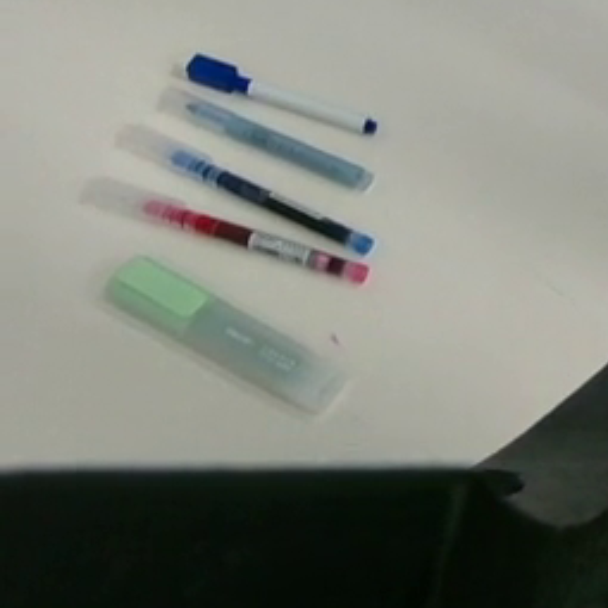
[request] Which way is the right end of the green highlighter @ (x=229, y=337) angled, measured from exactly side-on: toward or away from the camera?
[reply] toward the camera
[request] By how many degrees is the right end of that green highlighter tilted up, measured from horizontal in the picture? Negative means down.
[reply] -30
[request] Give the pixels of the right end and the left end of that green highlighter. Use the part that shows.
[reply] (x=333, y=398) and (x=117, y=272)
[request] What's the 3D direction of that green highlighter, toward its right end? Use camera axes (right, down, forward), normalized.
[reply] x=0.79, y=0.52, z=-0.33
